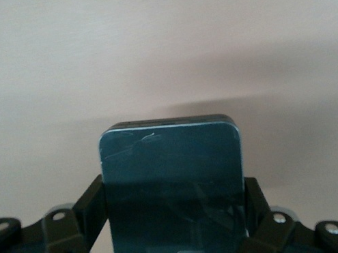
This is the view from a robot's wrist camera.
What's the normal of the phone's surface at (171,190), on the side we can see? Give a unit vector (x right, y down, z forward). (-0.12, 0.23, -0.96)
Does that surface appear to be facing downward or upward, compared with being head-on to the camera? down
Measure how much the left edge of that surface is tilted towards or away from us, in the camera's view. 7° away
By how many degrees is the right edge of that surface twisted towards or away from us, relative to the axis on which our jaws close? 2° towards
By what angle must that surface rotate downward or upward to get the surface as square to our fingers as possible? turn it 1° down
